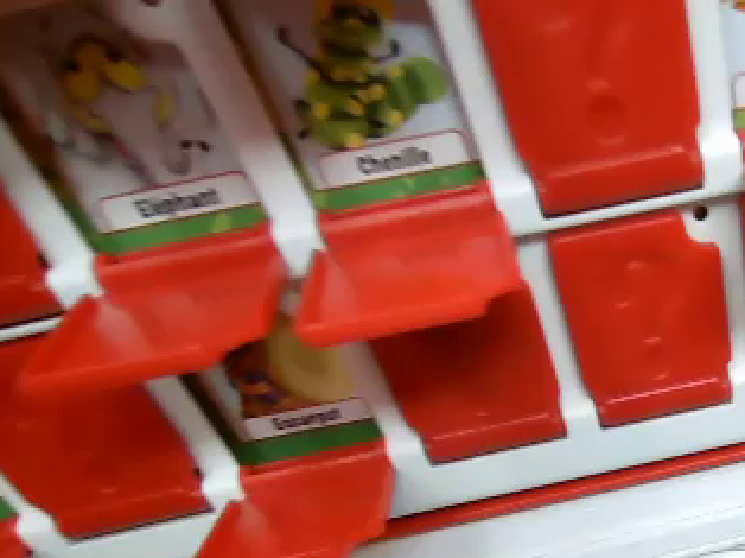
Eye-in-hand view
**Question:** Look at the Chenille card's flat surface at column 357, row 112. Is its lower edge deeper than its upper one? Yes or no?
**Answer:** Yes.

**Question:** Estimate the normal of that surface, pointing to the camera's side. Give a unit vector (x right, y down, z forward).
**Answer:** x=-0.11, y=0.42, z=-0.90

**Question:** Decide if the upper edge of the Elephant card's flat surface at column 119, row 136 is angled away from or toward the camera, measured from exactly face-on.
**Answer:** Toward.

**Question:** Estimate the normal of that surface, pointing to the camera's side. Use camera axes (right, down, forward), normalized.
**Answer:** x=-0.07, y=0.44, z=-0.89

